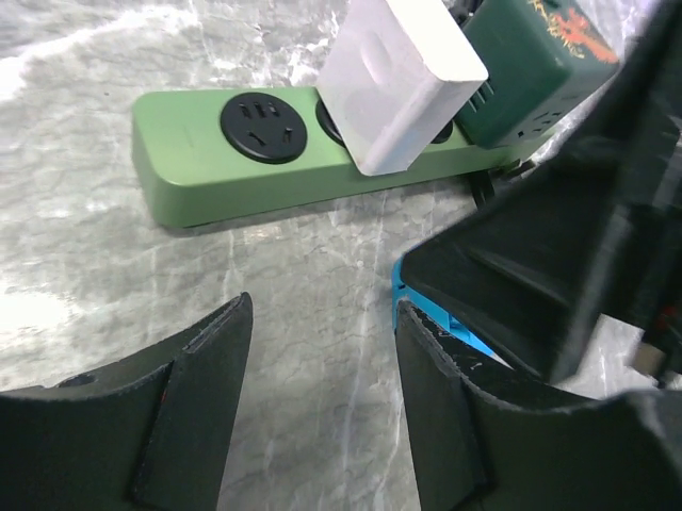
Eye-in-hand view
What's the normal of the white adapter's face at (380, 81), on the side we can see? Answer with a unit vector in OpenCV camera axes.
[-0.82, 0.24, -0.53]
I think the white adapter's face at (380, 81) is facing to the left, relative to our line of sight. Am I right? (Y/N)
Y
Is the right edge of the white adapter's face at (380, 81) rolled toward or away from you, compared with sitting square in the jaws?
Toward me
